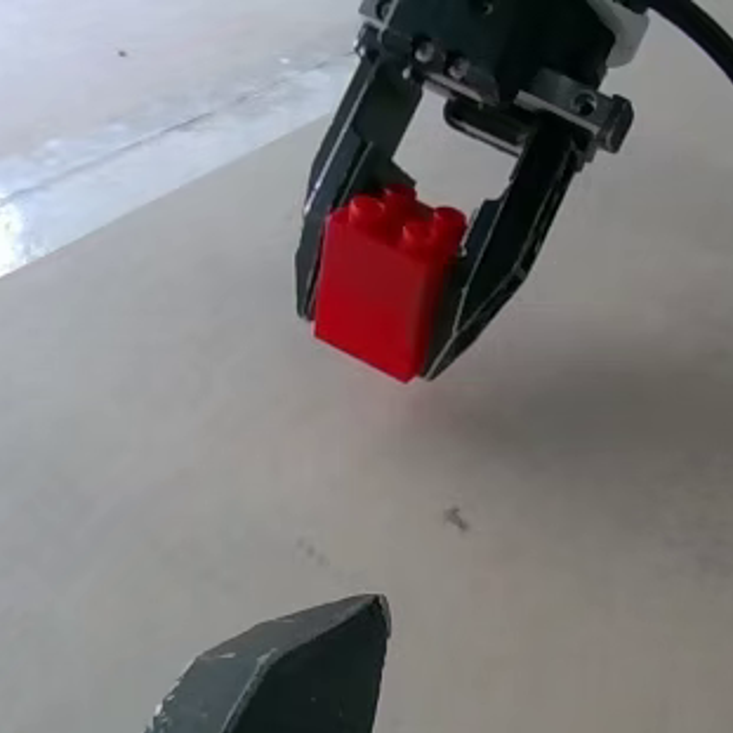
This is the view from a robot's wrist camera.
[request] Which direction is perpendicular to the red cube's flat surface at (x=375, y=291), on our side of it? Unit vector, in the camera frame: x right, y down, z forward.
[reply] x=-0.52, y=0.34, z=-0.78
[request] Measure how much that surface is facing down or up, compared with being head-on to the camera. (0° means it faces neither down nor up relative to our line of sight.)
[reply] down by 19°
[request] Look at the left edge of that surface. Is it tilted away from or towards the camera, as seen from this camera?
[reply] away from the camera
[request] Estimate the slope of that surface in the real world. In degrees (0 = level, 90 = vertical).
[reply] 78°
